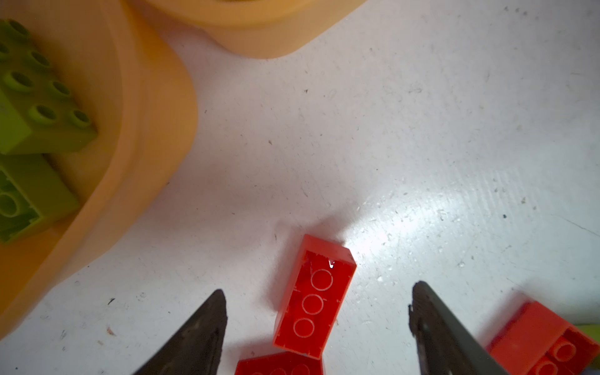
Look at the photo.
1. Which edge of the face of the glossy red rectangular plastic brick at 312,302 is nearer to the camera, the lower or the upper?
Upper.
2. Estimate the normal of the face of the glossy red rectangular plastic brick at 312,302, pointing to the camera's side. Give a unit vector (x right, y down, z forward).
[-0.03, 0.21, -0.98]
